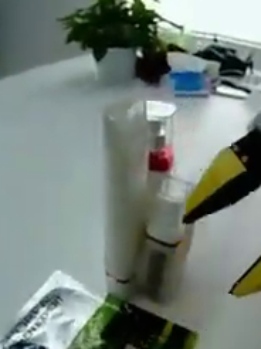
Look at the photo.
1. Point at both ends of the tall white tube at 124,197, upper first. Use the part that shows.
125,100 and 118,294
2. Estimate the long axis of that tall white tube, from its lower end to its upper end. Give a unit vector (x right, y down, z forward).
(0.04, -0.87, -0.50)
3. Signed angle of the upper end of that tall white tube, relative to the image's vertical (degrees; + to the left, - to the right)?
-2
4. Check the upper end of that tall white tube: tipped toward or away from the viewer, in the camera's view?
toward
